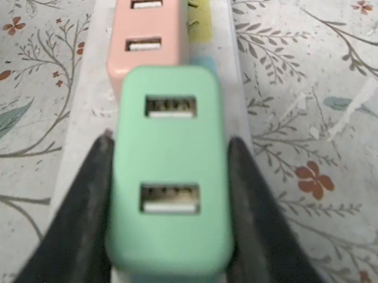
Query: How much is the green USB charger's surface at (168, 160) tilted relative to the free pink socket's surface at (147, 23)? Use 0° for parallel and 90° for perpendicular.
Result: 8 degrees
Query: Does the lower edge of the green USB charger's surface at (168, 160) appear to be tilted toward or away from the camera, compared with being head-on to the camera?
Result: toward
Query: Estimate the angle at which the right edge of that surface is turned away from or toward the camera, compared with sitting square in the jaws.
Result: 1 degree toward
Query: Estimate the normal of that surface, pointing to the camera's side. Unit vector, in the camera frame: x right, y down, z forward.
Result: x=0.02, y=-0.31, z=-0.95
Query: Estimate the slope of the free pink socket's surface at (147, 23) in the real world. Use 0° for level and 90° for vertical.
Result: 2 degrees
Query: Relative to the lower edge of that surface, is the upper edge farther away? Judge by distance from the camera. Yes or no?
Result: yes
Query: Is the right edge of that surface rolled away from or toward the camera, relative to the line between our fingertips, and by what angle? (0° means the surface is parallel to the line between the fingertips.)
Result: 7 degrees toward
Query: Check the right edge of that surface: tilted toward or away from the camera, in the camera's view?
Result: toward
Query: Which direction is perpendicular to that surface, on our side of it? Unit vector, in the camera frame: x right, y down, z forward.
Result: x=-0.09, y=-0.38, z=-0.92
